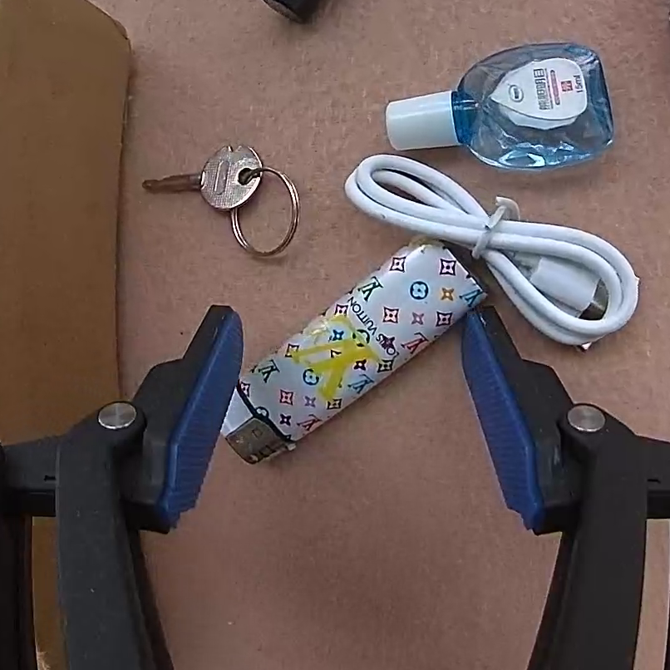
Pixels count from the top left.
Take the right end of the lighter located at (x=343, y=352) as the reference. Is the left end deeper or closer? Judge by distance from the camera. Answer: deeper
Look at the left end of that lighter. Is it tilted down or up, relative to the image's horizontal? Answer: down
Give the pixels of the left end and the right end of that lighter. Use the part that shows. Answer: (x=228, y=442) and (x=455, y=256)
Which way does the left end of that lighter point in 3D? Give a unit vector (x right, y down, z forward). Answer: (-0.72, 0.62, 0.31)
